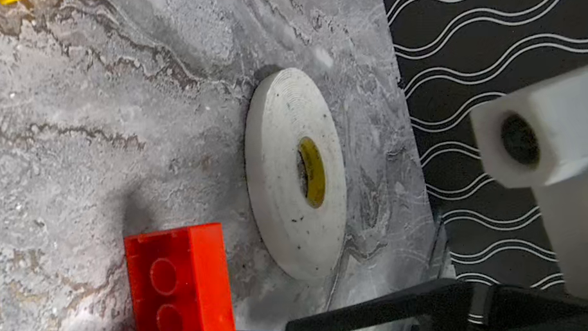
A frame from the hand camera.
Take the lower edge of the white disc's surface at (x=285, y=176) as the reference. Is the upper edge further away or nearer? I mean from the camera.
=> further away
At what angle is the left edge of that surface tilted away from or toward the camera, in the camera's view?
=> toward by 66°
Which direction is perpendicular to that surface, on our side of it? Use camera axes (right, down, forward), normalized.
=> x=0.90, y=-0.20, z=-0.38
